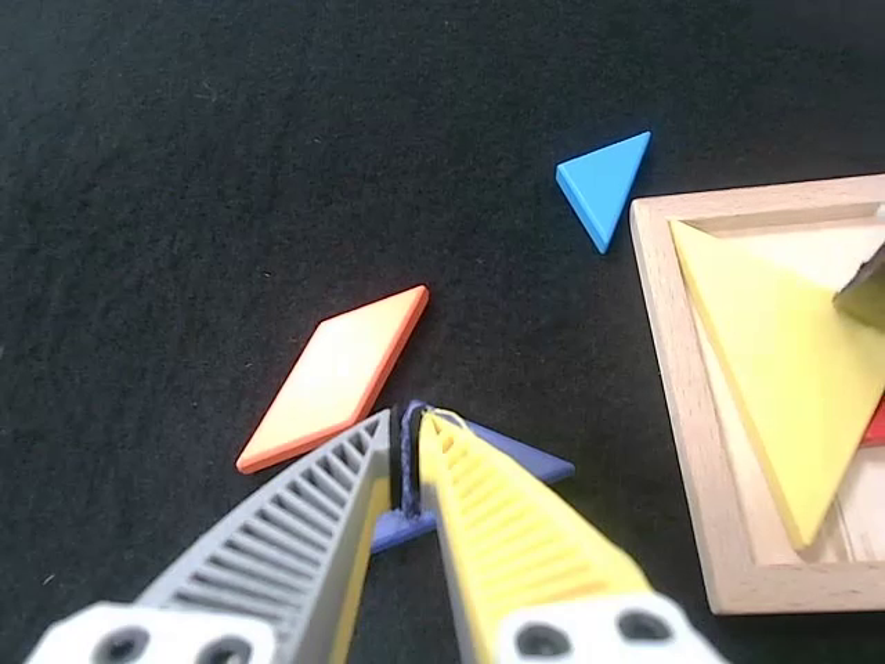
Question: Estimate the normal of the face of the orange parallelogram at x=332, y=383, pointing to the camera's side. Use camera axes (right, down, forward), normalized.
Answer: (-0.18, -0.44, -0.88)

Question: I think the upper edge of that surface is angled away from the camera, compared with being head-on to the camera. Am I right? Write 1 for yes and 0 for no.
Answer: 1

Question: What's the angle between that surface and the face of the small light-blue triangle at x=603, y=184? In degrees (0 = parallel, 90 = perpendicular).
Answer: 6°

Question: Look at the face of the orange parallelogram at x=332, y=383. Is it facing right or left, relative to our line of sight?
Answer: left

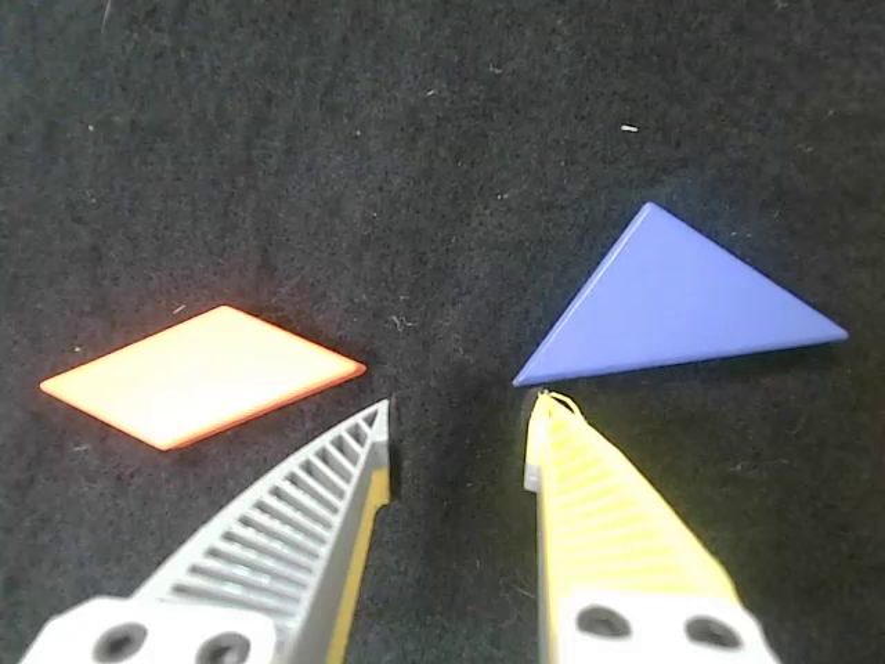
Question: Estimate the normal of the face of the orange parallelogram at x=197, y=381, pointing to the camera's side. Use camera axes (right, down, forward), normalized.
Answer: (-0.15, -0.20, -0.97)

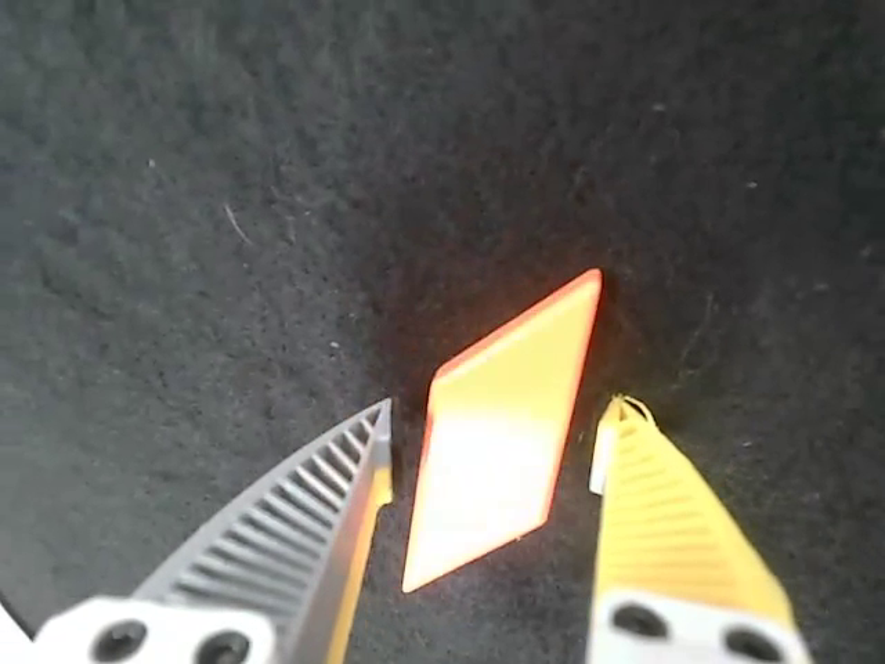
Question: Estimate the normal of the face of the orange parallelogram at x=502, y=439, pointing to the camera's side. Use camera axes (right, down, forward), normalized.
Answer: (-0.12, 0.41, -0.90)

